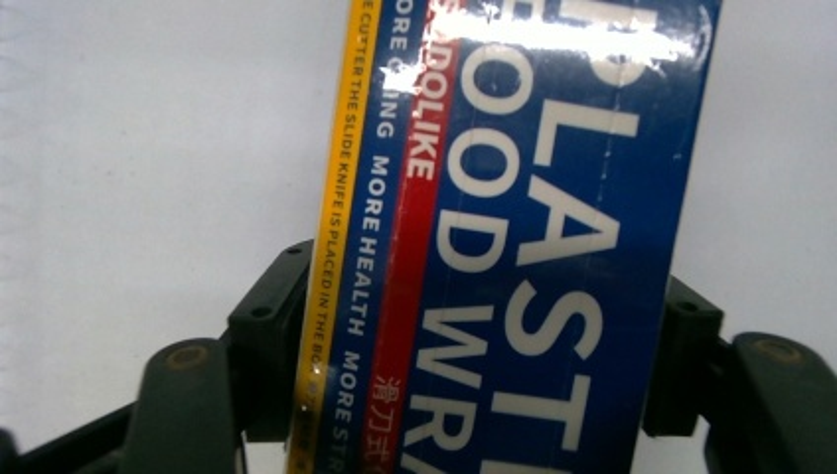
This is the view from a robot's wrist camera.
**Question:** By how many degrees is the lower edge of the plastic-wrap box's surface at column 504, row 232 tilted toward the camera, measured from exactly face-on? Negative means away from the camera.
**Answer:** -3

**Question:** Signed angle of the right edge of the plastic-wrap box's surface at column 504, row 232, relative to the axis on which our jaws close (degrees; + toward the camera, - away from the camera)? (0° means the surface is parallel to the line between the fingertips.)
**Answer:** 4

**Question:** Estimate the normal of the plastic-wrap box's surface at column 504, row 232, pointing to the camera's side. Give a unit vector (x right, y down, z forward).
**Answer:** [-0.06, 0.07, -1.00]

